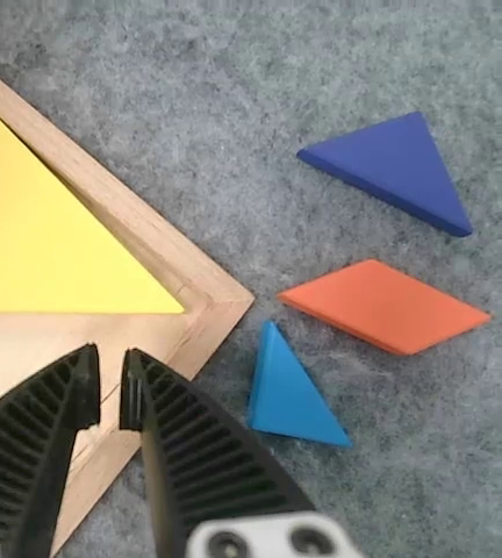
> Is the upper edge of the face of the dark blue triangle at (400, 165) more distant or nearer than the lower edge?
More distant
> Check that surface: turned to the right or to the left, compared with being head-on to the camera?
Right
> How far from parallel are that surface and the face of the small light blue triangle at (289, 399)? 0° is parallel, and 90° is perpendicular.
1 deg
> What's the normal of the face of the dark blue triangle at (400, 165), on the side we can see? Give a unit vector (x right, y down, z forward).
[0.29, -0.14, -0.95]
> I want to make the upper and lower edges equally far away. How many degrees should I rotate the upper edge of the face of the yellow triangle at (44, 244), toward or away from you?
Turn it toward me by 12 deg
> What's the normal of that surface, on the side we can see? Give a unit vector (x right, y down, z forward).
[0.30, -0.15, -0.94]
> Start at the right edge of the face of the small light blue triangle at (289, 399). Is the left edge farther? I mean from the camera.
Nope
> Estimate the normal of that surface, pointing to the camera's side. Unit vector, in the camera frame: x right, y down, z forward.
[0.30, -0.12, -0.95]
